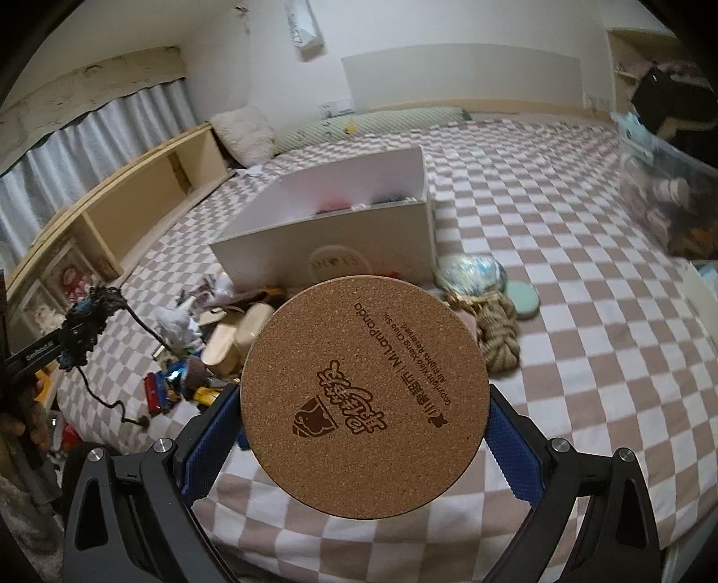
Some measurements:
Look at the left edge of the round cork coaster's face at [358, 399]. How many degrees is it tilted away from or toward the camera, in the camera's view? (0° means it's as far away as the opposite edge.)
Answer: Away by 4 degrees.
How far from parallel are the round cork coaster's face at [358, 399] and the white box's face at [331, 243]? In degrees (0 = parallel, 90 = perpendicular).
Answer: 63 degrees.
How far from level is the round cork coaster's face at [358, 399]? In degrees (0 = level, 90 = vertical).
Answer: 31 degrees.
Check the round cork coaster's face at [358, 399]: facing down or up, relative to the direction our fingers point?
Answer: Up.
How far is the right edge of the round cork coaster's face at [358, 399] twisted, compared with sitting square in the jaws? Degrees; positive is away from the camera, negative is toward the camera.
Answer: -3
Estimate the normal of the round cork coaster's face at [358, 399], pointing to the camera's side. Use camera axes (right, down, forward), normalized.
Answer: (-0.06, -0.34, -0.94)
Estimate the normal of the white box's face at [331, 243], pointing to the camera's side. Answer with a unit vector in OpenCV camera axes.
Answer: (-0.18, 0.67, -0.72)
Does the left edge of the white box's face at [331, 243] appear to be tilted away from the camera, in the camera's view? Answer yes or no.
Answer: Yes.
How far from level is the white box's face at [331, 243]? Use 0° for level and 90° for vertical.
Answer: 90 degrees.
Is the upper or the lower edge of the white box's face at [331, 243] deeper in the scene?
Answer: Lower.
